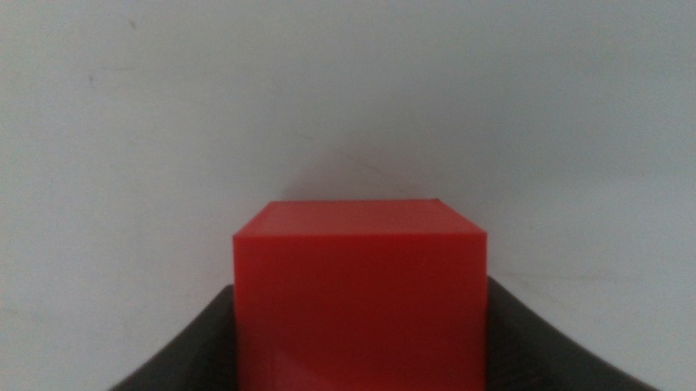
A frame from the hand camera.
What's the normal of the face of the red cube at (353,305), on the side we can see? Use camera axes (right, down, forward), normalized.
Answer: x=0.04, y=0.05, z=-1.00
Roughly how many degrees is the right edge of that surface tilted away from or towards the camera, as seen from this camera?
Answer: away from the camera by 3 degrees
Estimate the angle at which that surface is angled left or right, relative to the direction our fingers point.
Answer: right by 3 degrees
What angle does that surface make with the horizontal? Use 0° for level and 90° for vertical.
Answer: 2 degrees
